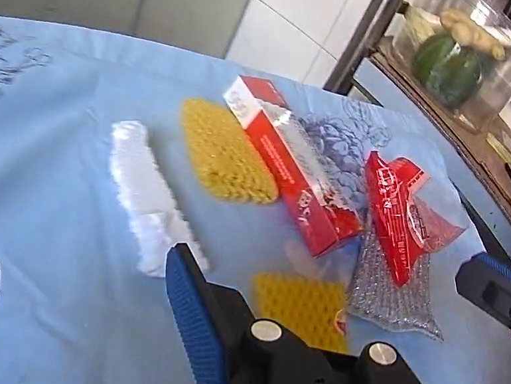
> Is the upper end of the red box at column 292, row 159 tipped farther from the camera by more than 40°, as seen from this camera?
no
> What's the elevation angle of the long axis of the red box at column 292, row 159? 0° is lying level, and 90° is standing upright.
7°
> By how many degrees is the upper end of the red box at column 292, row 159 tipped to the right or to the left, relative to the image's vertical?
28° left
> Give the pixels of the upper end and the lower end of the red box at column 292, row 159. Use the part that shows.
column 242, row 74 and column 335, row 247
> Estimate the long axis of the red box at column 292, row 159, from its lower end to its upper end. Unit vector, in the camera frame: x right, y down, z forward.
x=-0.42, y=-0.85, z=0.32
